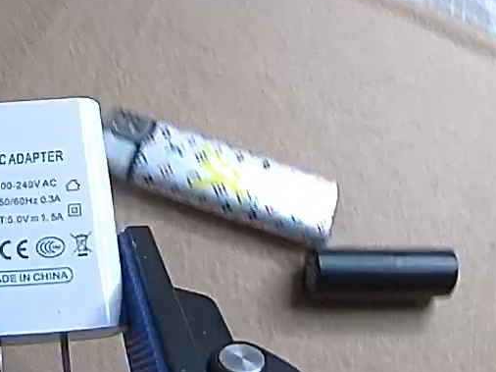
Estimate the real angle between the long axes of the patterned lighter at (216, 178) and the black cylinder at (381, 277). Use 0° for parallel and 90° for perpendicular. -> 19°
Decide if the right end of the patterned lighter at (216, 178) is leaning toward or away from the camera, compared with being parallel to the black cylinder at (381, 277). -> toward
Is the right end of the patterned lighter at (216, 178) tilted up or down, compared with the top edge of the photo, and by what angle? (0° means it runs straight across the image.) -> down by 20°
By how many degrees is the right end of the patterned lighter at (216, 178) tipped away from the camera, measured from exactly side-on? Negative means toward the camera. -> 0
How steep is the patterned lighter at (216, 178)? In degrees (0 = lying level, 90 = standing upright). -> 1°
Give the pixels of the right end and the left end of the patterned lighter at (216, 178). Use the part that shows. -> (335, 221) and (97, 134)
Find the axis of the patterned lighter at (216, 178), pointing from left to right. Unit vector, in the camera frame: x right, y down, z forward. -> [0.94, 0.34, 0.06]
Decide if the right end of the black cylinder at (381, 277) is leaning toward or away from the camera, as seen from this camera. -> away
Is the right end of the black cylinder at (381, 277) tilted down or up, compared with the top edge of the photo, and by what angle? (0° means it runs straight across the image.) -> up by 2°
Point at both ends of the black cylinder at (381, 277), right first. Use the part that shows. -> (457, 274) and (304, 278)
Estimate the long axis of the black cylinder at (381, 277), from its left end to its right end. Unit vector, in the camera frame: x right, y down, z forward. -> [0.98, 0.05, 0.21]
